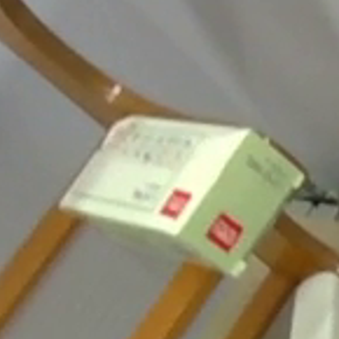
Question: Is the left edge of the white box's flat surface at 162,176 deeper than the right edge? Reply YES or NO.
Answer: YES

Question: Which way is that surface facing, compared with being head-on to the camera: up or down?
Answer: up

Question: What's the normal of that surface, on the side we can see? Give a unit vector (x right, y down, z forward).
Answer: [-0.70, -0.59, -0.41]

